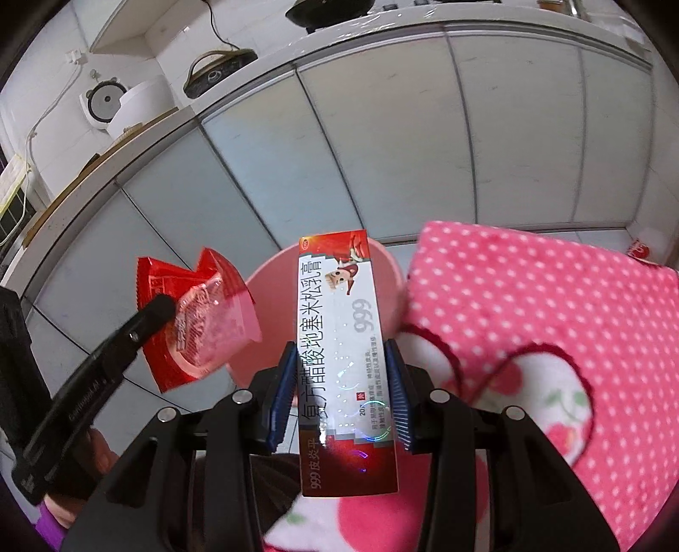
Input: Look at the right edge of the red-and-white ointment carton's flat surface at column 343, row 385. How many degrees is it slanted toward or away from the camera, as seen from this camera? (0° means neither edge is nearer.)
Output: Toward by 4°.
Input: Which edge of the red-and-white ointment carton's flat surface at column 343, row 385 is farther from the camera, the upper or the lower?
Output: Upper.
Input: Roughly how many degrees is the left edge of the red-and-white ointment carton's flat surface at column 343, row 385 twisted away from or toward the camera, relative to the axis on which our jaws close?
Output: Away by 5°.
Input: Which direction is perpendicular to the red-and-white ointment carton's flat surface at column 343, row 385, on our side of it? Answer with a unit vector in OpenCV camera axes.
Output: x=-0.09, y=-0.54, z=-0.84
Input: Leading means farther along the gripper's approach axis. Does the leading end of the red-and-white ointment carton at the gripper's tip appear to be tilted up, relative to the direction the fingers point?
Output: Yes.
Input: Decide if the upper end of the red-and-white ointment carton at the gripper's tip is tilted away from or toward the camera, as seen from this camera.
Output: Away.
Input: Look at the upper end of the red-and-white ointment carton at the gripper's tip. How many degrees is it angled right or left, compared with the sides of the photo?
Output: Left by 3°.
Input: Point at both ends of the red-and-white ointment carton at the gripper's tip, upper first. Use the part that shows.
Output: column 335, row 231 and column 348, row 496
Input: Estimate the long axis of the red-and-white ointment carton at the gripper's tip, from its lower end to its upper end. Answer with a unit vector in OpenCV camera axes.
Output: x=-0.04, y=-0.84, z=0.55
